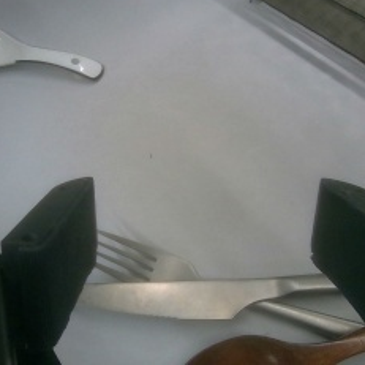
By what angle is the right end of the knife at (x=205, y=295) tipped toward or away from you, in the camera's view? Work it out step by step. Ends: right (x=336, y=284); left (x=79, y=306)
Axis, left to right (right, down, forward): x=1.00, y=-0.09, z=0.00
Result: Away by 2 degrees.
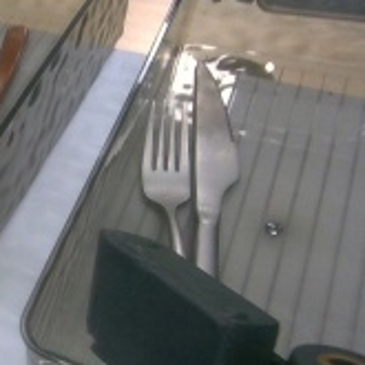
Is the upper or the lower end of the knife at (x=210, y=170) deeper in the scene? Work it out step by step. Ends: lower (x=209, y=275); upper (x=212, y=61)
Axis, upper to lower (right, down, forward): x=-0.02, y=0.79, z=-0.62
Result: Upper.
